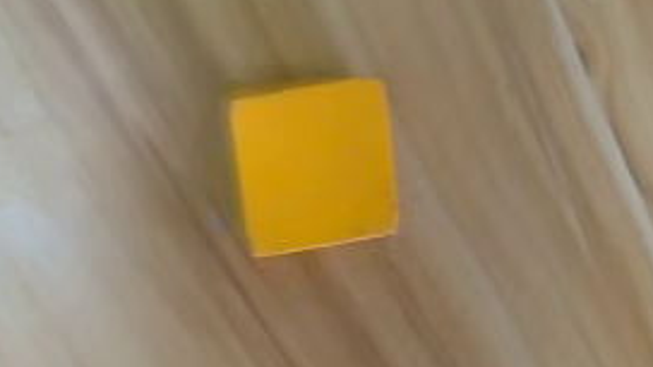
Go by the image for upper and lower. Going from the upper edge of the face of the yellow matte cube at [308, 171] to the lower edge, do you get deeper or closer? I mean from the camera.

Deeper.

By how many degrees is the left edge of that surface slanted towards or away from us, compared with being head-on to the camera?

Towards us by 8 degrees.

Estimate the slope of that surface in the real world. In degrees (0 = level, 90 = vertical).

1 degree.

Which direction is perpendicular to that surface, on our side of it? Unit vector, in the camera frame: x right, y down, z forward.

(0.15, 0.15, -0.98)

